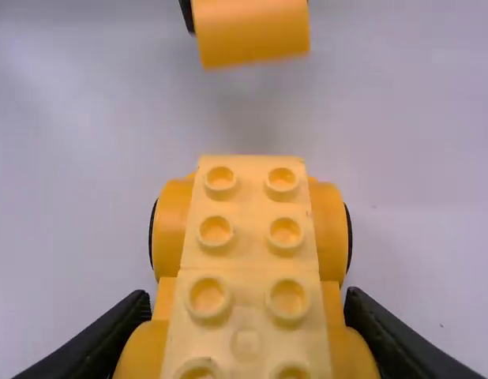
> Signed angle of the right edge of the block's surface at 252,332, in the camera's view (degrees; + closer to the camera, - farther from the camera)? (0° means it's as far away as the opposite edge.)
0
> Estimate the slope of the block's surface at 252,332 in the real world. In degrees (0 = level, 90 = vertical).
3°
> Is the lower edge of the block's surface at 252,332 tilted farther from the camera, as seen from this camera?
nope
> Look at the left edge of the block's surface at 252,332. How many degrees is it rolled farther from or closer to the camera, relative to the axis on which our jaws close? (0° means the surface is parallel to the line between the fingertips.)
0°
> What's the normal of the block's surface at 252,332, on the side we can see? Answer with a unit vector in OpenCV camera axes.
[-0.02, -0.59, -0.81]
